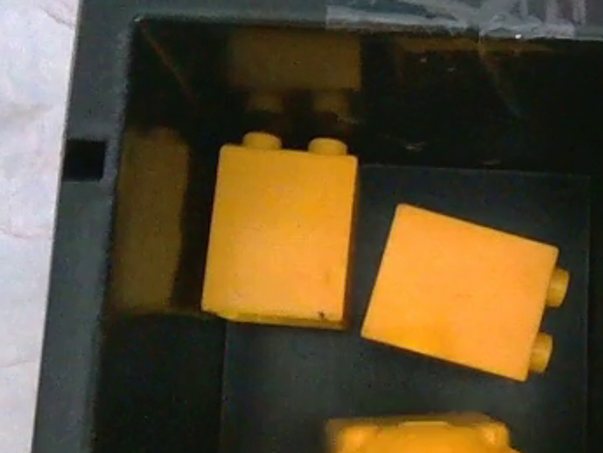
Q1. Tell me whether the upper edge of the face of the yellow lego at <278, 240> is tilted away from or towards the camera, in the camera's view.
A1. away

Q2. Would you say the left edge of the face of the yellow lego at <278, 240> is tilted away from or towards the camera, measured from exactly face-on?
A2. away

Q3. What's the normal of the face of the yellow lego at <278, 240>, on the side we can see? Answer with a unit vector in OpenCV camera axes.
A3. x=-0.11, y=-0.21, z=-0.97

